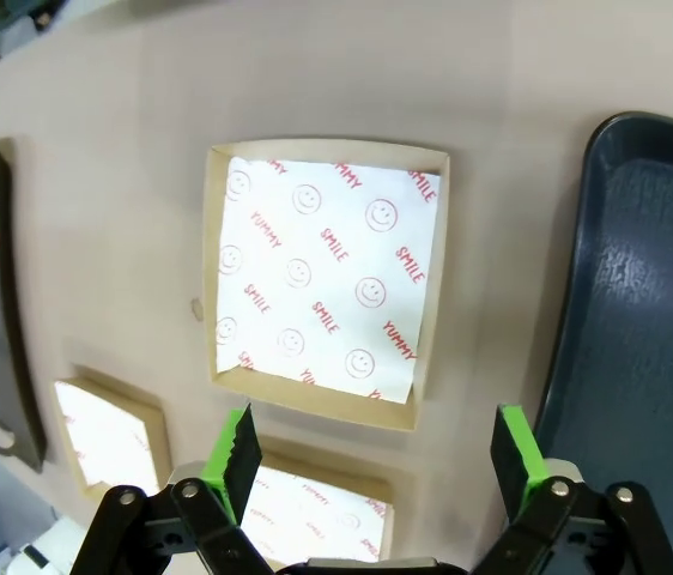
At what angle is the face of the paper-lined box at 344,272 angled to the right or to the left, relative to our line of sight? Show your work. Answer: Normal (right, down, forward): (-0.32, 0.21, -0.92)
Result: left by 18 degrees
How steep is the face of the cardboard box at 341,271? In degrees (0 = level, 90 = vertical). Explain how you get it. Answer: Normal (right, down, forward): (-0.32, 0.21, -0.92)
Up: (-0.34, 0.20, -0.92)
Result: 1 degree
